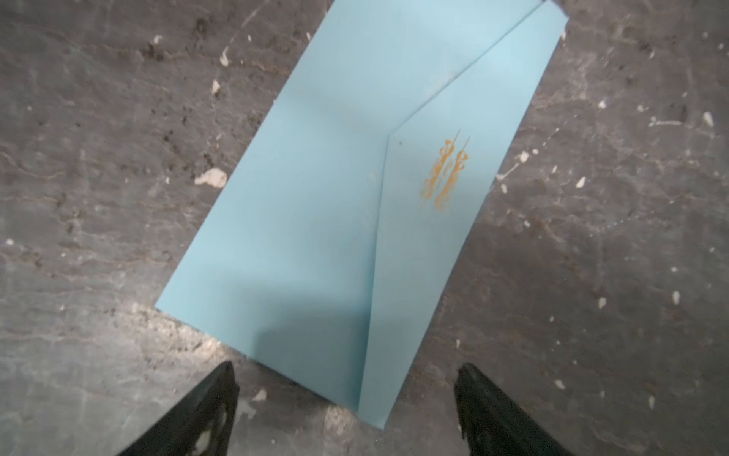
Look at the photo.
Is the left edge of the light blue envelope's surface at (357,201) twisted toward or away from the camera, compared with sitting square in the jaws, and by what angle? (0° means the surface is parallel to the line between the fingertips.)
toward by 8 degrees
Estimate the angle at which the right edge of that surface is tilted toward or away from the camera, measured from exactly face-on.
away by 10 degrees
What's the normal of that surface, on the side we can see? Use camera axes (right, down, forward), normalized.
(0.20, -0.05, -0.98)
